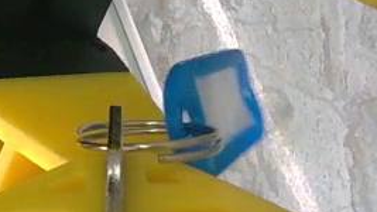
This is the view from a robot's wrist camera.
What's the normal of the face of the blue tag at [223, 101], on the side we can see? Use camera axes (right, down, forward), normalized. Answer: x=0.70, y=-0.20, z=-0.68
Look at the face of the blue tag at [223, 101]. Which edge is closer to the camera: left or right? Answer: The left edge.
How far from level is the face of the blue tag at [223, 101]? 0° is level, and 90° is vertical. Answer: 75°.
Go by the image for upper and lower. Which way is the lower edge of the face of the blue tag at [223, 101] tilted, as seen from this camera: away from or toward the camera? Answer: Toward the camera.
